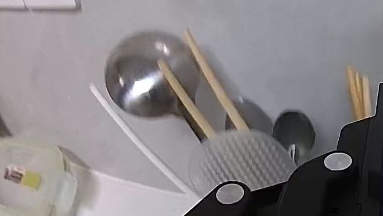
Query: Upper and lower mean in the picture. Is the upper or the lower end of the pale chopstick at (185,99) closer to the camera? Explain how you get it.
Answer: Ends: upper (159,60); lower (213,137)
Axis, lower to upper (right, down, forward): [-0.59, -0.79, -0.18]
Result: The upper end.
